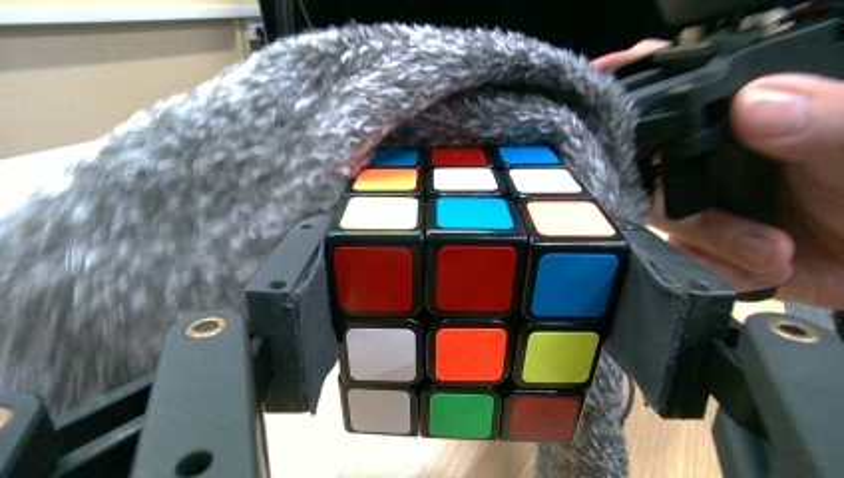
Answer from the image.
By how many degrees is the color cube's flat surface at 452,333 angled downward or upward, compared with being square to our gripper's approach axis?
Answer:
9° down
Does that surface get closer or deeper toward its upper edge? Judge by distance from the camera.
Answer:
Closer
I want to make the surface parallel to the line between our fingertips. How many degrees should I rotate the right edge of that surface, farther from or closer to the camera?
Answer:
Turn it 1° farther from the camera
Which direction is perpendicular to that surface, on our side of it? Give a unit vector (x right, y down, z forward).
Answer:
[-0.02, 0.45, -0.89]
